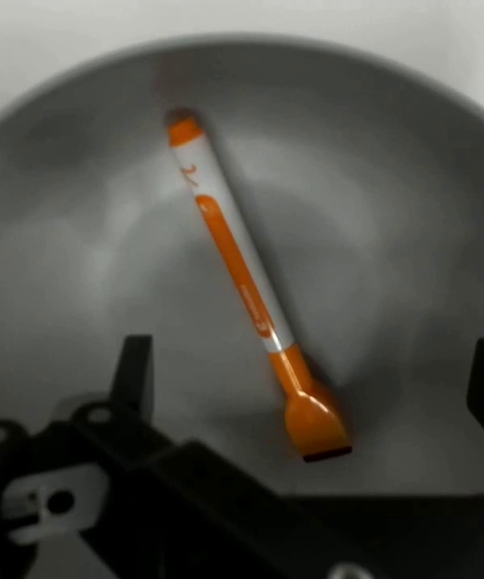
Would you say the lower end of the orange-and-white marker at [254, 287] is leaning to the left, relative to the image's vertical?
No.
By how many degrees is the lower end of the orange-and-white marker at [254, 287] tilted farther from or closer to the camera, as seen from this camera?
21° farther from the camera.
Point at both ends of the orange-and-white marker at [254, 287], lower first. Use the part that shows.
[330, 458] and [178, 119]
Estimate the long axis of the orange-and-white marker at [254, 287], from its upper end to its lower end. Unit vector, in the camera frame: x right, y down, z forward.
[0.39, 0.86, 0.31]
